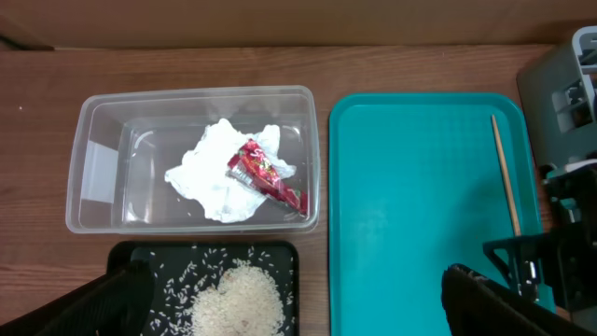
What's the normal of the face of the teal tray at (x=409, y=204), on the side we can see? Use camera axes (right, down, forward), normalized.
[-0.04, -0.23, -0.97]

